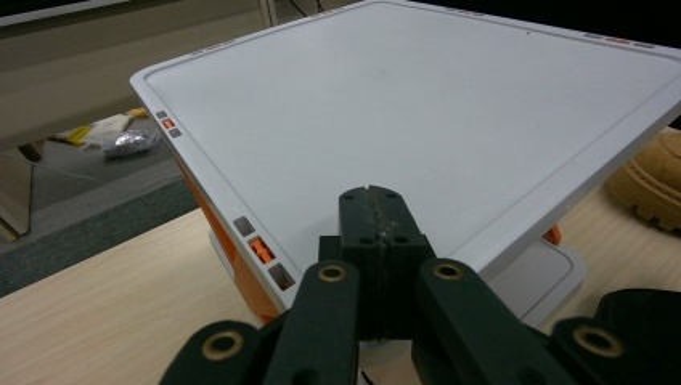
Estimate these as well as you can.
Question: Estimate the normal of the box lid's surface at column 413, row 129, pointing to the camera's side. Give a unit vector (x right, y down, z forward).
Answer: x=-0.09, y=-0.74, z=-0.67

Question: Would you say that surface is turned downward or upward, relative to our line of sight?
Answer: upward

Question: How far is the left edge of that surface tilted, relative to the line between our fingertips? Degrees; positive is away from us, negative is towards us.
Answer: 5

